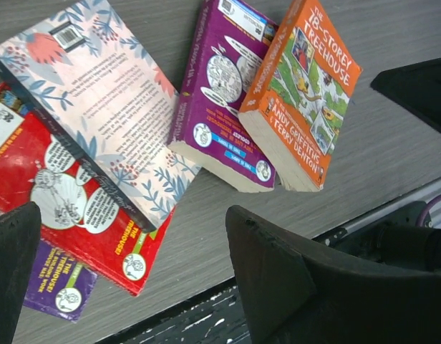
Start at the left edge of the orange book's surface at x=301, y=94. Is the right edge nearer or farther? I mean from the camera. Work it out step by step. Normal (right, down, forward): [0.75, -0.07, -0.66]
Result: Farther
